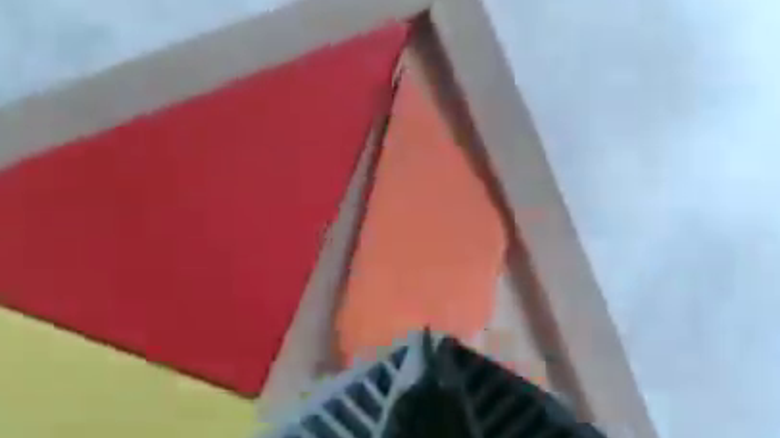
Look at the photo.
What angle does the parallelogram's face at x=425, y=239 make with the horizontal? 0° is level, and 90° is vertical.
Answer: 2°
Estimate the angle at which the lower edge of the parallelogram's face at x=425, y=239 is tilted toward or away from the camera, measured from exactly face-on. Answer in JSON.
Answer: {"direction": "toward", "degrees": 1}
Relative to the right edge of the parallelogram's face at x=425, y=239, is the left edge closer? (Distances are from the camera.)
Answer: yes
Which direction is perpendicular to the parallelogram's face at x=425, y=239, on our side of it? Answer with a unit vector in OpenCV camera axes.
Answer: x=0.11, y=-0.04, z=-0.99
